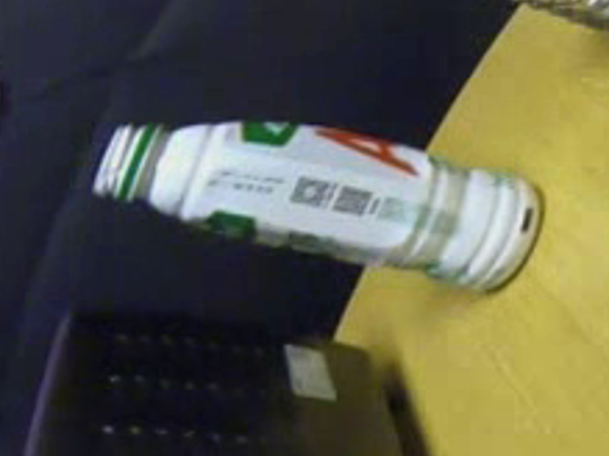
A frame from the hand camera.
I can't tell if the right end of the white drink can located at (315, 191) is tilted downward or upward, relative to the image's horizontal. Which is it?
Down.
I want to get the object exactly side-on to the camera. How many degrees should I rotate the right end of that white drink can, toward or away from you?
Turn it toward me by 8 degrees.
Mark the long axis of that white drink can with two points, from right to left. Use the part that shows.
(533, 242) and (97, 162)
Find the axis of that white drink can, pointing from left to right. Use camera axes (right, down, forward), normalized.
(0.96, 0.25, 0.13)
